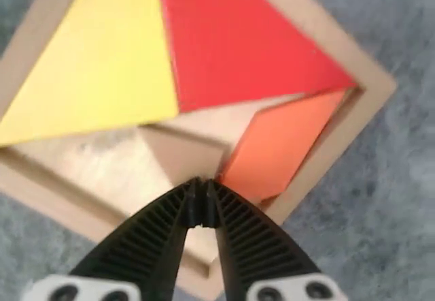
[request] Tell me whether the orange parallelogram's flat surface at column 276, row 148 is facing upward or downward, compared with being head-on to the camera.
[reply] Down
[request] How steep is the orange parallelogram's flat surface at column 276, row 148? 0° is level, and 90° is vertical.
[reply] 2 deg
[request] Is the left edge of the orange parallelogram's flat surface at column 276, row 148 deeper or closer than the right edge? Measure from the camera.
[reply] Closer
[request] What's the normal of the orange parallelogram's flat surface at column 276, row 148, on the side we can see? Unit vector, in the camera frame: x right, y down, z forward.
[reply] [0.10, 0.34, -0.93]
